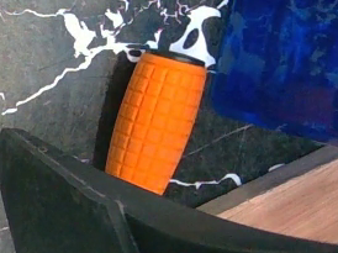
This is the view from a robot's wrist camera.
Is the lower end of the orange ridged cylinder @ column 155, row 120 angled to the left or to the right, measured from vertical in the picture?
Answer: to the left
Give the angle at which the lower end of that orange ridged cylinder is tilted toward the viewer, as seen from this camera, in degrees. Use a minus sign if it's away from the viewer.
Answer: -6
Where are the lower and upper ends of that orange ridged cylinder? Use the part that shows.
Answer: column 135, row 185 and column 176, row 54
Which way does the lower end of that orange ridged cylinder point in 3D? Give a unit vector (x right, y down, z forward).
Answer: (-0.29, 0.95, 0.11)
